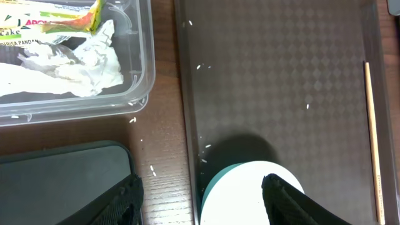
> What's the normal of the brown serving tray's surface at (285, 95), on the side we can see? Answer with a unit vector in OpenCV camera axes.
[0.21, -0.05, -0.98]
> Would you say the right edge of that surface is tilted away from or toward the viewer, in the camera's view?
Away.
